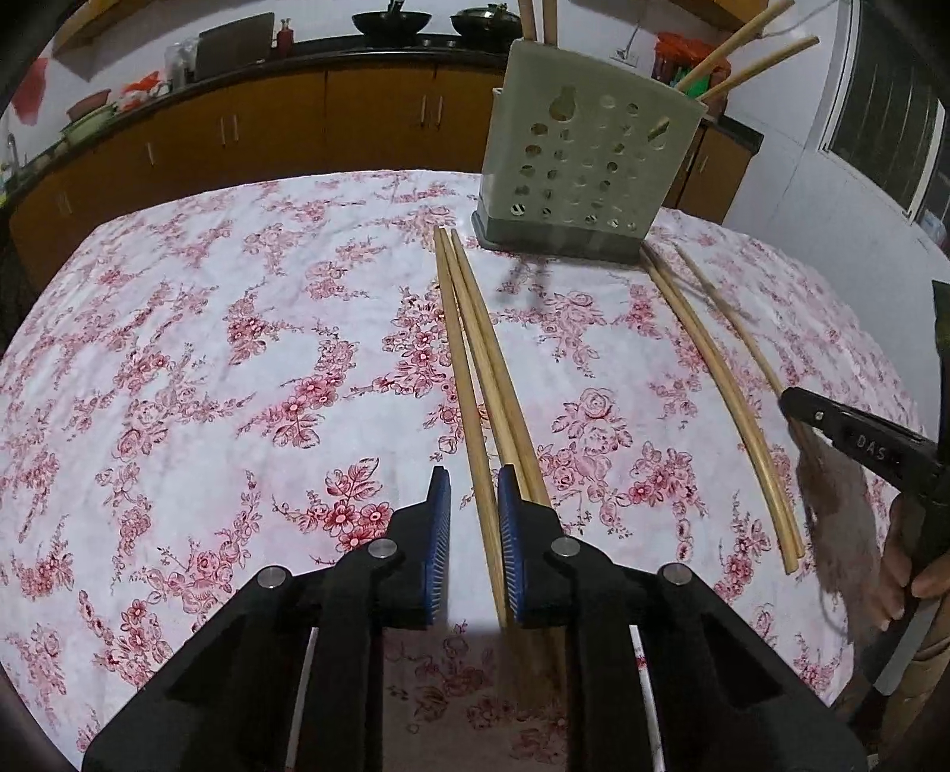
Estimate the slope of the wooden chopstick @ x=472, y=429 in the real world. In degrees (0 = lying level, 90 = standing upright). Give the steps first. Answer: Ends: upper x=436, y=229; lower x=509, y=627
Axis, lower to upper (right, down, forward): x=-0.16, y=-0.79, z=0.59
Up: x=0.14, y=-0.61, z=-0.78
Result: 0 degrees
